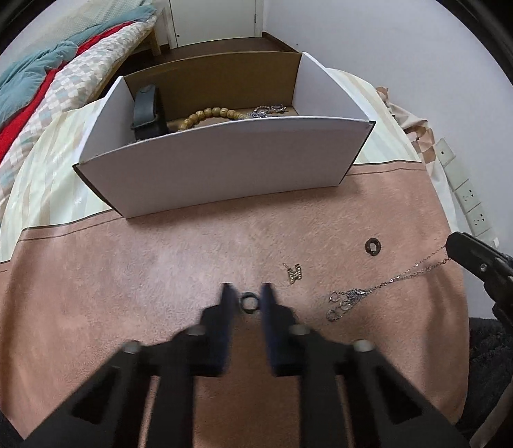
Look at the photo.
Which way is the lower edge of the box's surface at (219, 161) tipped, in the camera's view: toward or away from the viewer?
Away.
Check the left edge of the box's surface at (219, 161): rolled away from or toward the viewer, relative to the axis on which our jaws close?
Toward.
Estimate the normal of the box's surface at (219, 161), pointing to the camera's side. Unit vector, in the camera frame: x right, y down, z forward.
x=0.20, y=0.89, z=-0.40
